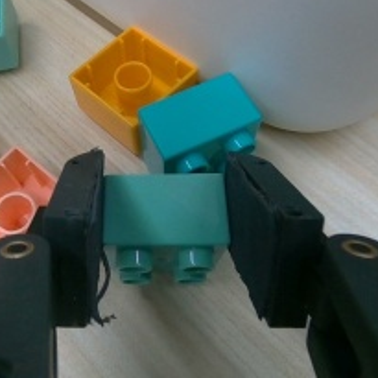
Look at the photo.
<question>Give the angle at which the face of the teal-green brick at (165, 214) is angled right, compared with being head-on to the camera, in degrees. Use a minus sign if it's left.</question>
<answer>5</answer>
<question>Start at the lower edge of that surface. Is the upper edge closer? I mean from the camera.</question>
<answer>nope</answer>
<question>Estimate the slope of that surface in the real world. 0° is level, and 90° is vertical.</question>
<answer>8 degrees</answer>
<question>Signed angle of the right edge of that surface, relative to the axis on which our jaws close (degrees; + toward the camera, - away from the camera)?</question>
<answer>0</answer>
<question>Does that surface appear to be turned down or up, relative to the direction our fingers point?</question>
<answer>up</answer>
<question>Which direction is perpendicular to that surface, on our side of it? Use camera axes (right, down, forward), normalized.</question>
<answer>[0.14, -0.30, -0.94]</answer>
